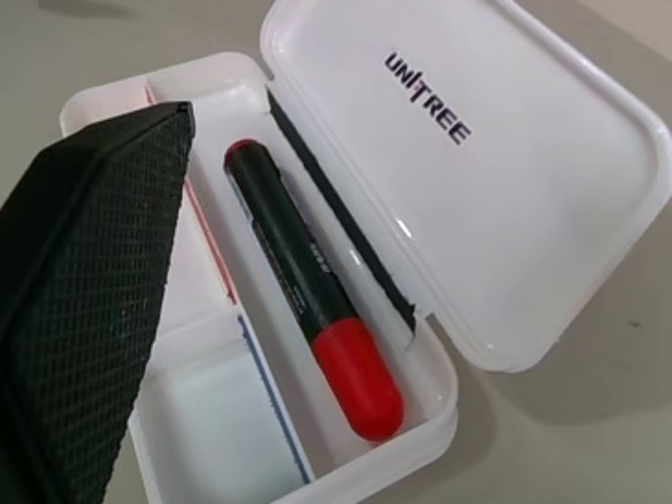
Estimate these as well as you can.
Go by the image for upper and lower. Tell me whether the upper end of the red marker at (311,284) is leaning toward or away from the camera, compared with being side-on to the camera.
away from the camera

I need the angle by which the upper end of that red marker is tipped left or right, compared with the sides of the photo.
28° left

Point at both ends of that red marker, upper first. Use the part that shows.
(237,143) and (391,436)

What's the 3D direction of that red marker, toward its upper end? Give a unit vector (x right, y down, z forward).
[-0.42, -0.69, 0.59]

